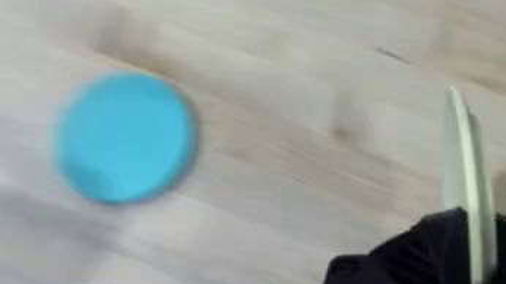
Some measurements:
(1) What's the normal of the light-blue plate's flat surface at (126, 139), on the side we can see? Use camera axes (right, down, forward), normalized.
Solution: x=-0.37, y=-0.21, z=-0.91
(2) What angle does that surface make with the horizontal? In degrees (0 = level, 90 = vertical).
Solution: 2 deg
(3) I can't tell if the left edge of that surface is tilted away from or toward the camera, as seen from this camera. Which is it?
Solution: away from the camera
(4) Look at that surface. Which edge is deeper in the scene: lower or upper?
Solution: the upper edge
